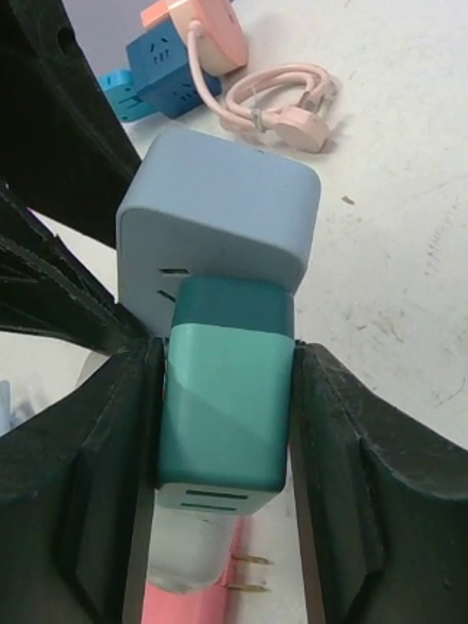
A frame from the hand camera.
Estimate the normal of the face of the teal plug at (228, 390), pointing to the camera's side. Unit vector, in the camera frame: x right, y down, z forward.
x=0.15, y=-0.37, z=-0.92
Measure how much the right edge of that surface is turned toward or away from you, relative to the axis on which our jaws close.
8° away from me
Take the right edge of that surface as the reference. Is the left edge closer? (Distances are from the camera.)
yes
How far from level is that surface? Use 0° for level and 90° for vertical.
44°
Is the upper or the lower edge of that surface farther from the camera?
the upper edge
